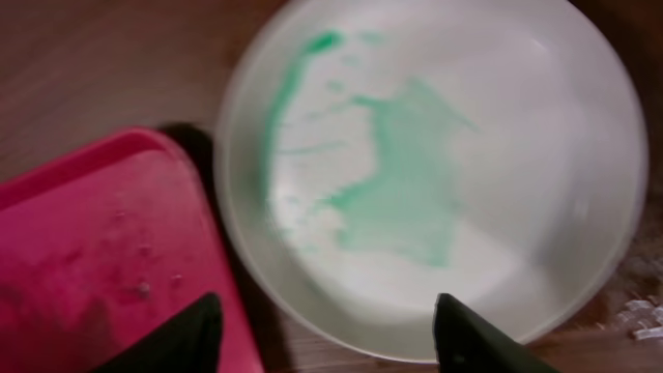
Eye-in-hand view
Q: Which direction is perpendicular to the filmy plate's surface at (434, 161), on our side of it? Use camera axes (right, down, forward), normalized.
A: (-0.29, 0.12, -0.95)
